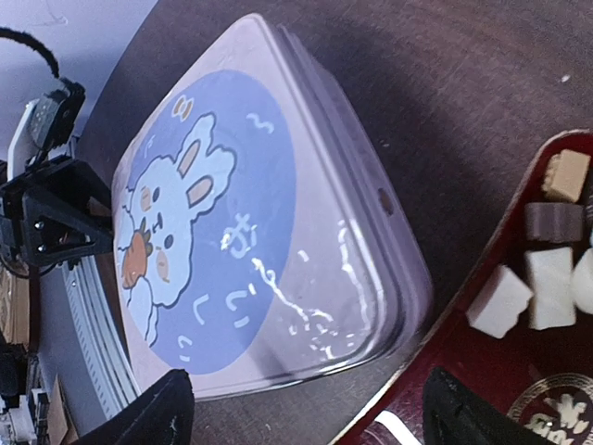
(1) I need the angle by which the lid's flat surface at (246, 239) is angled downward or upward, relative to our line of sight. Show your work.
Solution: Normal (right, down, forward): [-0.58, -0.13, -0.80]
Result: Up by 7 degrees.
